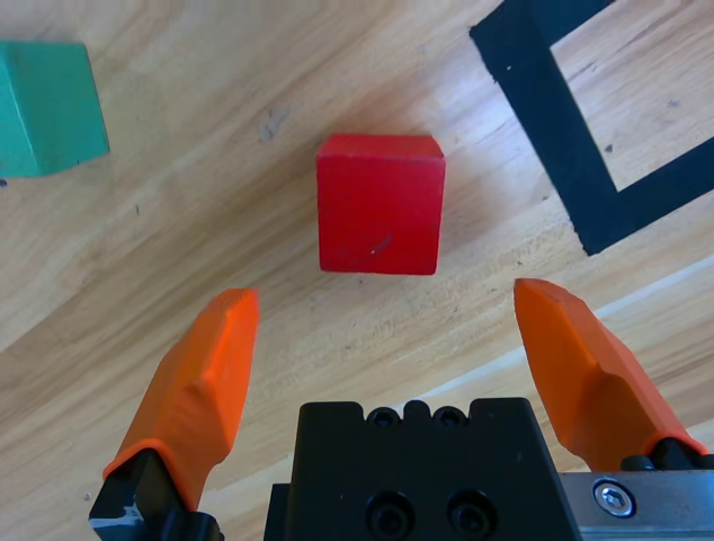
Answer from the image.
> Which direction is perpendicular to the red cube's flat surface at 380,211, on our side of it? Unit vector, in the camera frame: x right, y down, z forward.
[-0.06, 0.43, -0.90]
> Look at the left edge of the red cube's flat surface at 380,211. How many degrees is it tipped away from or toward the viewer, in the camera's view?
1 degree away from the viewer
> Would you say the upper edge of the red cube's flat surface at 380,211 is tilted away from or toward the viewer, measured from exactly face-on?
Toward the viewer
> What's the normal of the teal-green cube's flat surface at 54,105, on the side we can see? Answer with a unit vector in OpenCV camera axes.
[1.00, 0.02, -0.07]
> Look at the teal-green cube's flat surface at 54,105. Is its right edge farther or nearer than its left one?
Farther
